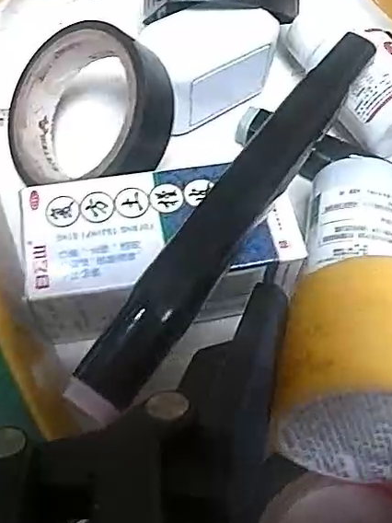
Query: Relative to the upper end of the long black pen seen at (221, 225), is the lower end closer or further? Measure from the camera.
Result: closer
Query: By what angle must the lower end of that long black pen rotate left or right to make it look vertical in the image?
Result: turn it right by 36 degrees
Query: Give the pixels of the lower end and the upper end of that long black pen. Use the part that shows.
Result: (87, 414) and (364, 38)
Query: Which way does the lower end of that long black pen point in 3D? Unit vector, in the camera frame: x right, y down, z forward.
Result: [-0.54, 0.73, -0.41]
